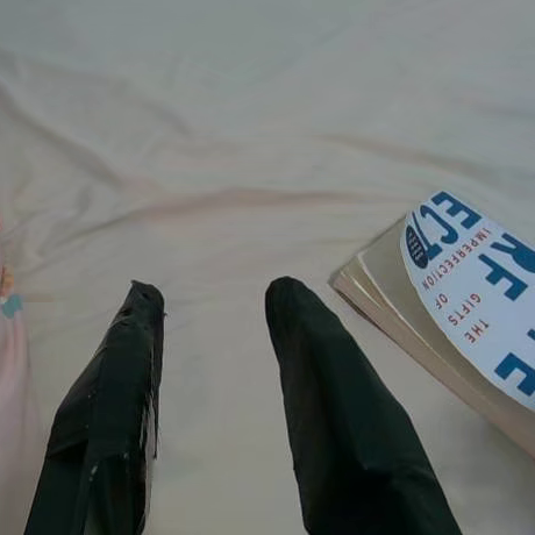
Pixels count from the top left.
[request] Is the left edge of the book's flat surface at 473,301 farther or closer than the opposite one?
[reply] closer
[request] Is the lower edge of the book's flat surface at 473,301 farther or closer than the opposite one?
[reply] closer
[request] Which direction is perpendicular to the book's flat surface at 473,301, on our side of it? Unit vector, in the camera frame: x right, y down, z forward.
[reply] [0.29, -0.56, -0.78]
